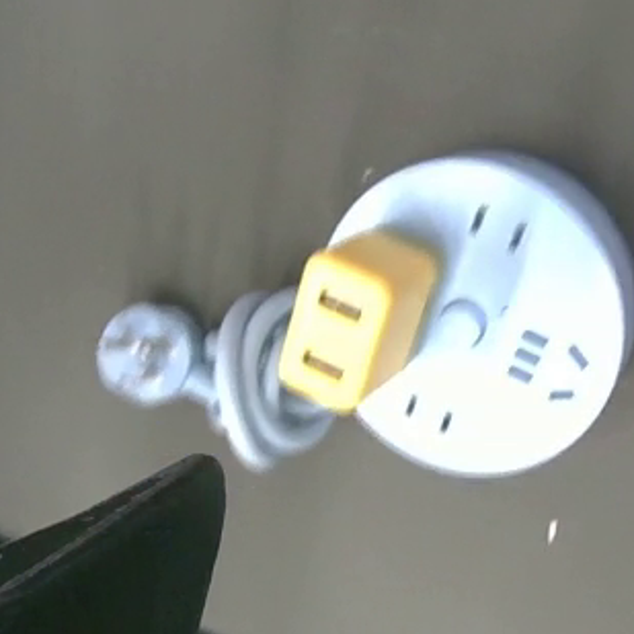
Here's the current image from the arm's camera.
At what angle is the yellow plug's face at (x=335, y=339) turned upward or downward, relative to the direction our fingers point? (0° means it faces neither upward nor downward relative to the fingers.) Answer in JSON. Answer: {"direction": "up", "degrees": 32}
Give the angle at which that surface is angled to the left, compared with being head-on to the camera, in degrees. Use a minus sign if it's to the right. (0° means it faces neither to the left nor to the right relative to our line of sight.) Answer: 27
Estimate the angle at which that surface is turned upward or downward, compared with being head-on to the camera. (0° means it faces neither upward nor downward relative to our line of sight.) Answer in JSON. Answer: {"direction": "down", "degrees": 17}
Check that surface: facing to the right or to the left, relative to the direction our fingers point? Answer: left
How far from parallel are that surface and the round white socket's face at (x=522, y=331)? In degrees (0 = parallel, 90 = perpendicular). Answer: 1°
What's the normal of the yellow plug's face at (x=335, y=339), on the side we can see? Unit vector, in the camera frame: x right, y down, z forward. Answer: x=-0.45, y=0.24, z=-0.86
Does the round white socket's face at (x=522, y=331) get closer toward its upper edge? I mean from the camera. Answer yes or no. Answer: yes
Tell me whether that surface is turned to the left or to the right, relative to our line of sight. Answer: left
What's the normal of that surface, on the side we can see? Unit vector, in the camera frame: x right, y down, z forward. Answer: x=-0.47, y=0.24, z=-0.85
